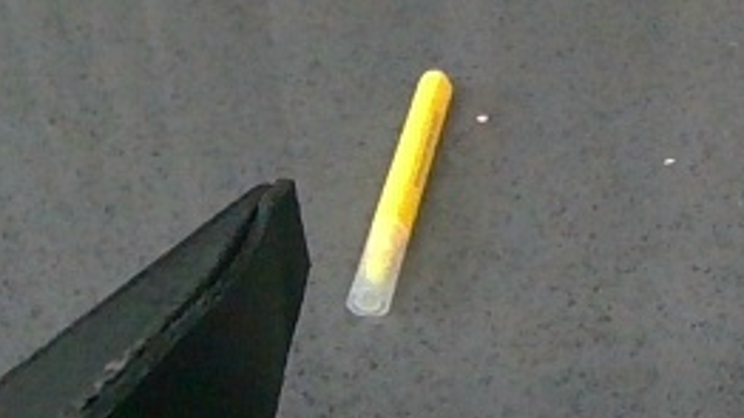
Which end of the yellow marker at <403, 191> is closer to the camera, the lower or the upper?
lower
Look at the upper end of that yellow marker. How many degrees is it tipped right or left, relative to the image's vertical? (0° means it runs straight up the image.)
17° right
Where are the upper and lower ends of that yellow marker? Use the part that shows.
<440, 71> and <364, 316>
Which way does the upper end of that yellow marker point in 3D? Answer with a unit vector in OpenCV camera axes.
[0.23, -0.72, 0.66]
